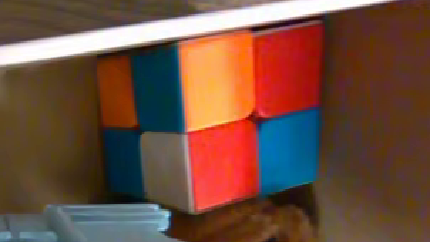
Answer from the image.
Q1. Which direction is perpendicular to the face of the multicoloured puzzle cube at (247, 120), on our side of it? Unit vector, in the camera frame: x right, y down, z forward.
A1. x=0.52, y=0.13, z=-0.85

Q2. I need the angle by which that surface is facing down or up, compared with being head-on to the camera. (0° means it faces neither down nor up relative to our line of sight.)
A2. down by 10°

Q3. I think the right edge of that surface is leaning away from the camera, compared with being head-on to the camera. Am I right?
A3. yes

